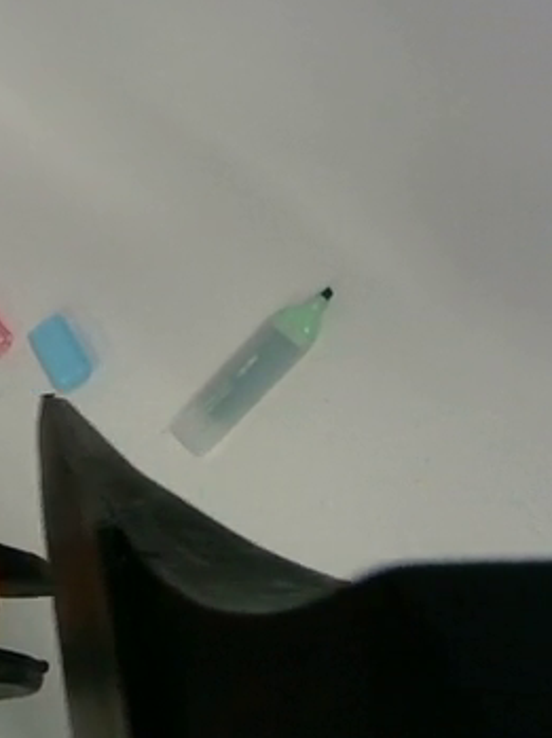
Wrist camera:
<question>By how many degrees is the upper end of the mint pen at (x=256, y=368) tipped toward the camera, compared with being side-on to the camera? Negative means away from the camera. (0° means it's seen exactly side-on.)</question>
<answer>4</answer>
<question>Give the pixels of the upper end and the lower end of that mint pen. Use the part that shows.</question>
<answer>(x=332, y=289) and (x=182, y=443)</answer>
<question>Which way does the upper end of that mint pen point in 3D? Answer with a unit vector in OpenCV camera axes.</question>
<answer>x=0.68, y=-0.73, z=-0.05</answer>
